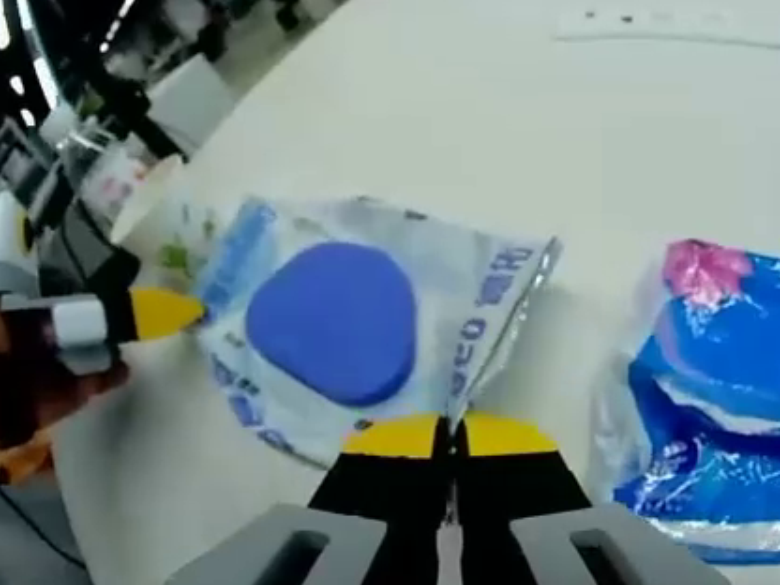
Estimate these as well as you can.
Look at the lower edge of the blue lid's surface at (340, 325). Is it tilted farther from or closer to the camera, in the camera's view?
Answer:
Closer.
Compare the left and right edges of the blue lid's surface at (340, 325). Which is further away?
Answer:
Left.
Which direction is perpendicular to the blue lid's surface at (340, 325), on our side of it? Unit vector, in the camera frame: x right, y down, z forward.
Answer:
x=-0.49, y=-0.43, z=-0.76
